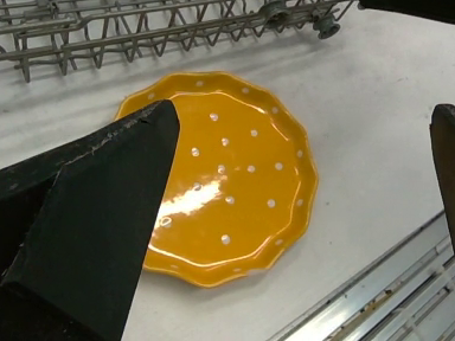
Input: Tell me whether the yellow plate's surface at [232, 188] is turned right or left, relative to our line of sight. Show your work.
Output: Normal (right, down, forward): (0.24, -0.33, -0.91)
Result: Right.
